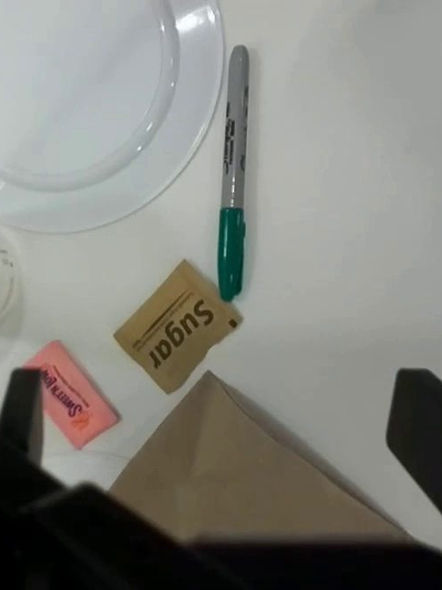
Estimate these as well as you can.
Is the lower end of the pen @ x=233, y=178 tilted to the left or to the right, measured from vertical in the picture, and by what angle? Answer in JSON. {"direction": "left", "degrees": 3}
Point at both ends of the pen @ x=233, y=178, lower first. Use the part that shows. x=227, y=300 and x=239, y=45
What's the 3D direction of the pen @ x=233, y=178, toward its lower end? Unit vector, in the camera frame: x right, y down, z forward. x=-0.04, y=1.00, z=0.00
